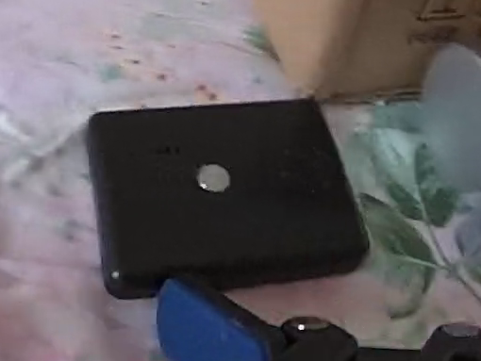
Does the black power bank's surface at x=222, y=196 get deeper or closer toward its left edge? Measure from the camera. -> closer
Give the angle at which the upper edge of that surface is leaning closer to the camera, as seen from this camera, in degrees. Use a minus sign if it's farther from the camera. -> -34
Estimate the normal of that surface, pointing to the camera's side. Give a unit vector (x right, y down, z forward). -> [0.23, -0.57, -0.79]
